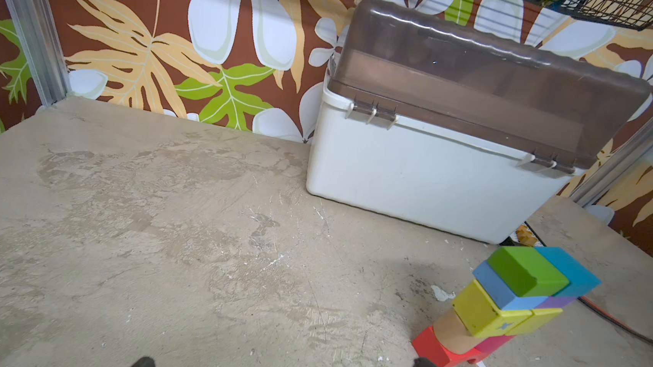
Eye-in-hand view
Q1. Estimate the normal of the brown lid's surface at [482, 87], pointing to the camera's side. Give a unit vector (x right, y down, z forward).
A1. [0.00, 0.45, -0.89]

